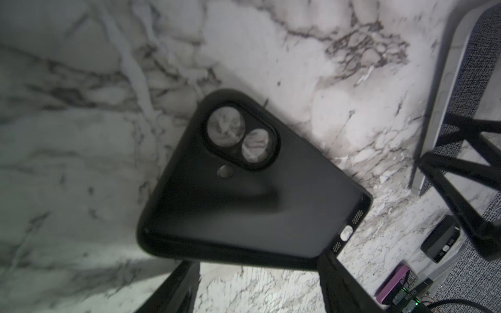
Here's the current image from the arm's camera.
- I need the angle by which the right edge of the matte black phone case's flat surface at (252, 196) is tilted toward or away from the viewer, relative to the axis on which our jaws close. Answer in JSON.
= {"direction": "away", "degrees": 23}
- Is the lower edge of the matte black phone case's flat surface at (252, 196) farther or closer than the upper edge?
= farther
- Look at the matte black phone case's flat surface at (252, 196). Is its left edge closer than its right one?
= yes
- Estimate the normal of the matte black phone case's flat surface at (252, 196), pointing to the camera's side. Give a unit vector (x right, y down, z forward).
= x=0.37, y=0.36, z=-0.85
